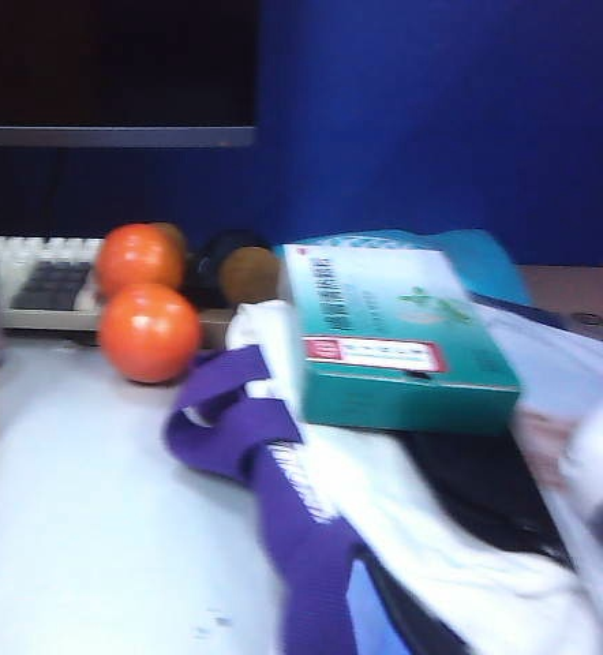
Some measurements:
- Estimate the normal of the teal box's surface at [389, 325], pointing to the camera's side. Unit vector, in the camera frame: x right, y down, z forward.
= x=0.13, y=-0.82, z=-0.55
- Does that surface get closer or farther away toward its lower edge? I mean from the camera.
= closer
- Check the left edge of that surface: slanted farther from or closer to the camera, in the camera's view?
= closer to the camera
